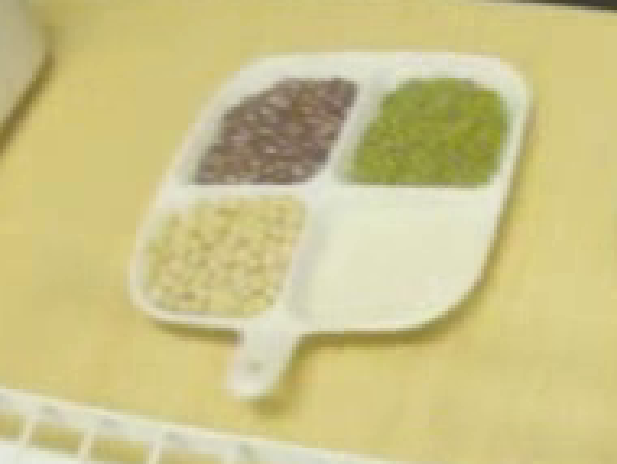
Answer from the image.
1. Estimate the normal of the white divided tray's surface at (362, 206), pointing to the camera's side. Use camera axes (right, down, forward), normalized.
(-0.24, -0.65, -0.73)
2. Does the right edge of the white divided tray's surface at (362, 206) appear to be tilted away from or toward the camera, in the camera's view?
Toward the camera
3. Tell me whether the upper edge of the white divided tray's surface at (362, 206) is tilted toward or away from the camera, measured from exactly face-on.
Away from the camera
